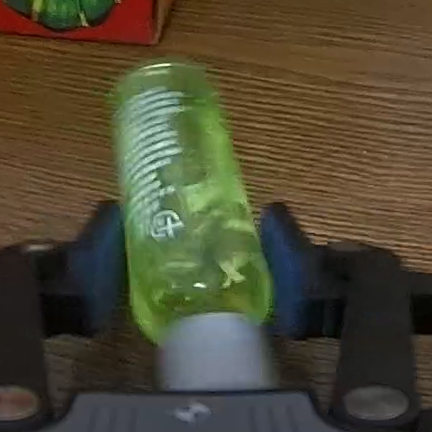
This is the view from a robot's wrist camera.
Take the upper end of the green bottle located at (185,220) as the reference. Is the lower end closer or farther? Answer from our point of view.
Closer.
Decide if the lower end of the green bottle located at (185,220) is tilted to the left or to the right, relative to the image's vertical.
Right.
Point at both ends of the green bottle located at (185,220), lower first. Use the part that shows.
(216,375) and (155,63)
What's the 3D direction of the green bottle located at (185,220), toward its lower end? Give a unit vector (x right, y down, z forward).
x=0.17, y=0.72, z=-0.68
